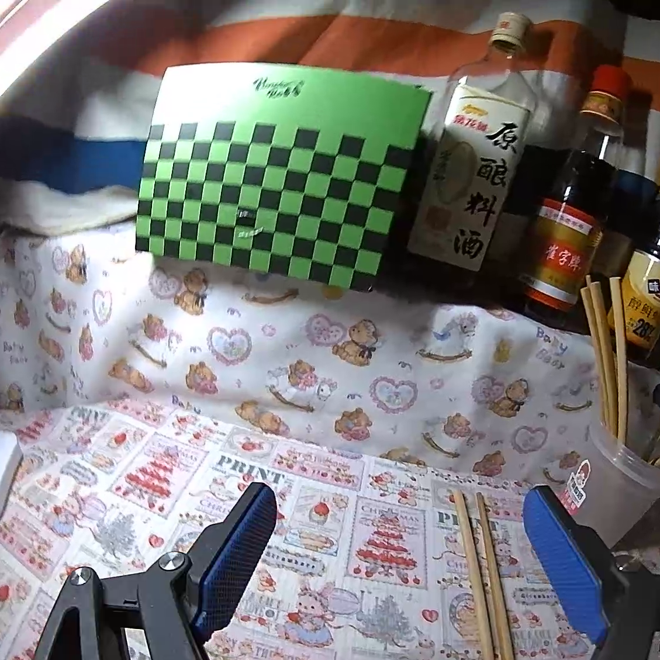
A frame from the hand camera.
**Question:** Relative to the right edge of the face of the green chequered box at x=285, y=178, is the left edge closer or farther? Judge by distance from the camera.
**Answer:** Farther.

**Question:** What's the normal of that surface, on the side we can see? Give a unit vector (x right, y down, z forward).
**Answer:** [-0.13, 0.41, -0.90]

